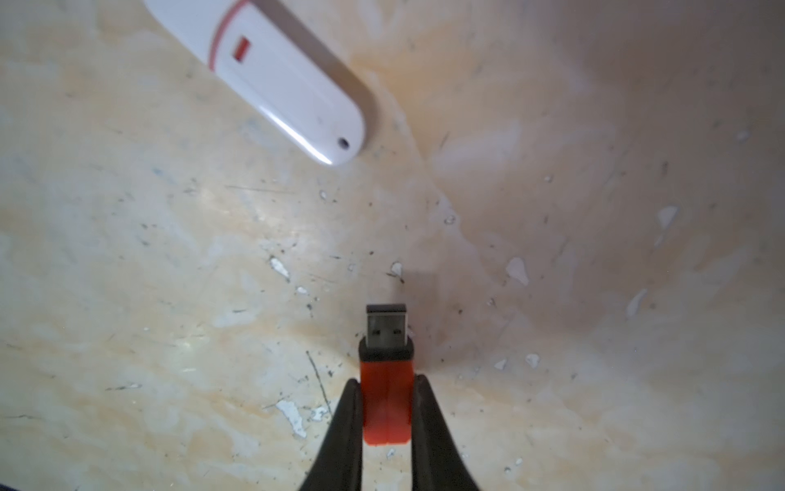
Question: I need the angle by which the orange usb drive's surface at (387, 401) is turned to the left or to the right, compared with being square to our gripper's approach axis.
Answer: right by 2 degrees

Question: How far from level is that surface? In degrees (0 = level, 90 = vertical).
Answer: 4 degrees

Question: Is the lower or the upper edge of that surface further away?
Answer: lower

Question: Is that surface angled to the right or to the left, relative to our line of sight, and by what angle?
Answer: right by 4 degrees

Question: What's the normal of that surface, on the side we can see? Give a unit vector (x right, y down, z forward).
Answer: (0.07, 0.38, -0.92)

